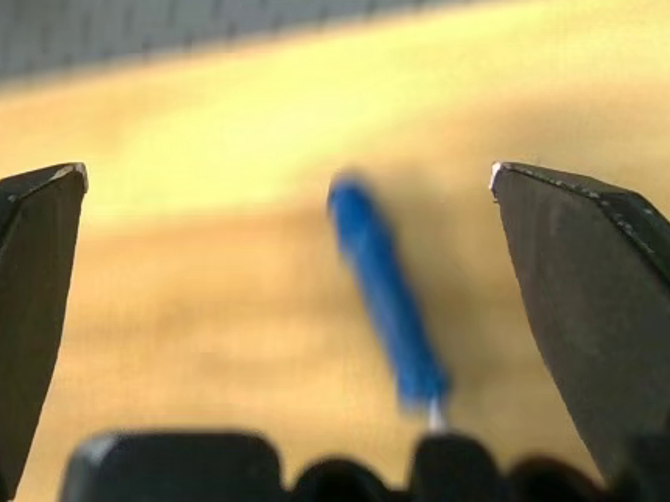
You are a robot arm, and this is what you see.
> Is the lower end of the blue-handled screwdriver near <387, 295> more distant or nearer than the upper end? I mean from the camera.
nearer
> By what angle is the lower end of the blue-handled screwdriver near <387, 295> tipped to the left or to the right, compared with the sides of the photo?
21° right
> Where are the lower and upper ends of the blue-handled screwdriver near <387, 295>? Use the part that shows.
<439, 430> and <340, 176>
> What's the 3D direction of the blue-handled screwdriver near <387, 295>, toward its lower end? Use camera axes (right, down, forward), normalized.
x=0.31, y=0.89, z=-0.34
